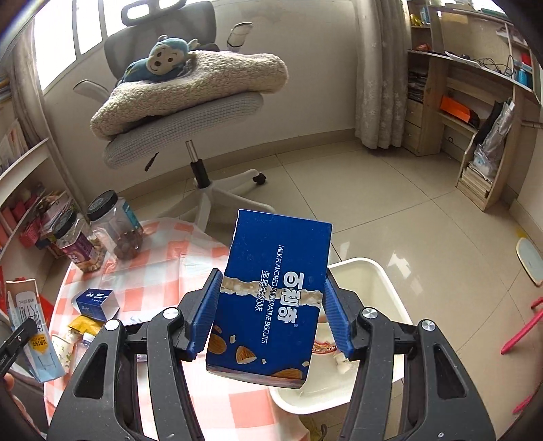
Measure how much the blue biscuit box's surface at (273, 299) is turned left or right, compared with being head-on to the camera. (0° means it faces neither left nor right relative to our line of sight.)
0 degrees
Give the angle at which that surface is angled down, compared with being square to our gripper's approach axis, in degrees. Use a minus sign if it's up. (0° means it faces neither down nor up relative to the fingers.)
-40
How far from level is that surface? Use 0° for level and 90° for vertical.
22 degrees
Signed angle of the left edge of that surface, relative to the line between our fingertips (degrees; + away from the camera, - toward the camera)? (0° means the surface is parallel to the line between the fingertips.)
0
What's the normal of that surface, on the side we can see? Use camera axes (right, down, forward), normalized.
[0.00, -0.44, -0.90]
